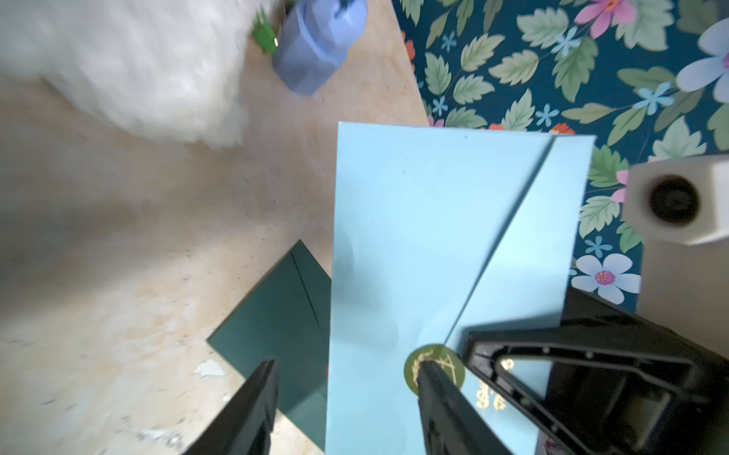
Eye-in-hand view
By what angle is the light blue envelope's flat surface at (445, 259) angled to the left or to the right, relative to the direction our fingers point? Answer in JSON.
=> {"direction": "left", "degrees": 3}
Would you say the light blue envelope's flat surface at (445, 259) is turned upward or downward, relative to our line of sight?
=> Down.
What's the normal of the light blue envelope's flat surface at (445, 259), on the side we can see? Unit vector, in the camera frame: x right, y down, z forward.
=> (-0.01, 0.12, -0.99)
